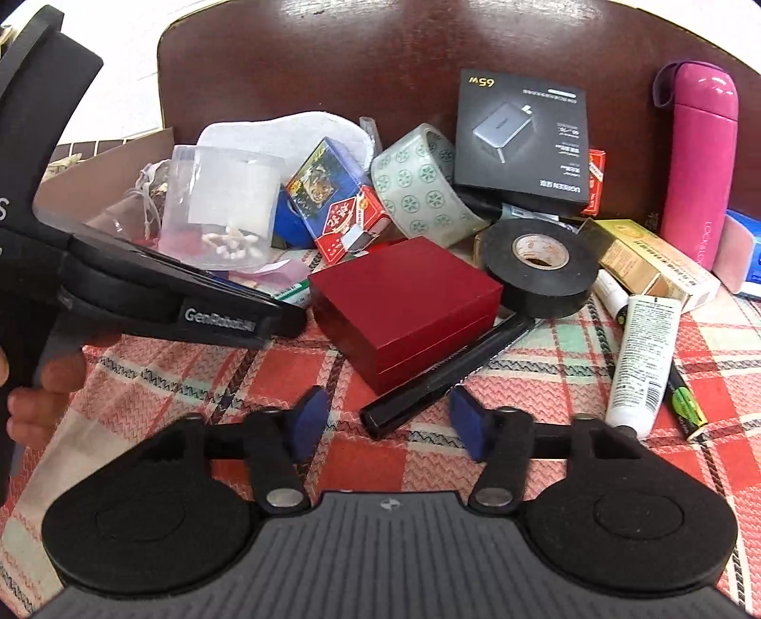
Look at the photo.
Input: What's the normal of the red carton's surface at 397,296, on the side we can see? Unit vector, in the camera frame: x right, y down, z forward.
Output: x=-0.02, y=-0.77, z=-0.64
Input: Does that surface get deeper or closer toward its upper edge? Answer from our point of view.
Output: Deeper.
